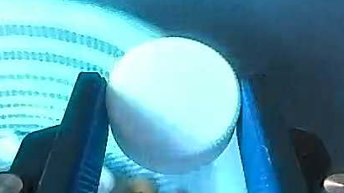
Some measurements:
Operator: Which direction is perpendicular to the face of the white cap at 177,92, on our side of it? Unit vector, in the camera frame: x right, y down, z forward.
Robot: (0.01, -0.39, -0.92)
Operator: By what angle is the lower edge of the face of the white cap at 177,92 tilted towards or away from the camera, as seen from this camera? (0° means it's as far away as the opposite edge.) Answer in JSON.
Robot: {"direction": "towards", "degrees": 24}
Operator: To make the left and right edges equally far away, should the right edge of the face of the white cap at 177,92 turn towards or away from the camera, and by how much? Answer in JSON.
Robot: {"turn": "towards", "degrees": 2}
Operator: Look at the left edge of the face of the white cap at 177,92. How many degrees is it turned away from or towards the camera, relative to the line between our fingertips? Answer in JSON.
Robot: {"direction": "towards", "degrees": 1}
